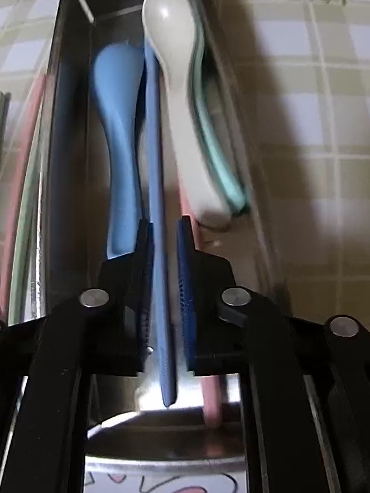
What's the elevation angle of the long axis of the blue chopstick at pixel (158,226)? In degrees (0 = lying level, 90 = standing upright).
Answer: 2 degrees.
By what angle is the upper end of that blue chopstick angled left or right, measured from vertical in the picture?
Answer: Left by 3 degrees.
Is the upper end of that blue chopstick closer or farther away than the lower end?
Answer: Farther away.
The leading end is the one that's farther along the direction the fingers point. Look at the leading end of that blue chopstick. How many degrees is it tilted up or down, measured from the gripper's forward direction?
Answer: Up by 49 degrees.
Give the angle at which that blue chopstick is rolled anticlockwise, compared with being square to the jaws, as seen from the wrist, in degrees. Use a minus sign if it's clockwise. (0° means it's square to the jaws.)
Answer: 4
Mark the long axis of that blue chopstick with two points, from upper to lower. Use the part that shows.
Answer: (150,43) and (167,406)
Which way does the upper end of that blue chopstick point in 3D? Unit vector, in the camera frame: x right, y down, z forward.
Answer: x=-0.07, y=-0.98, z=0.17
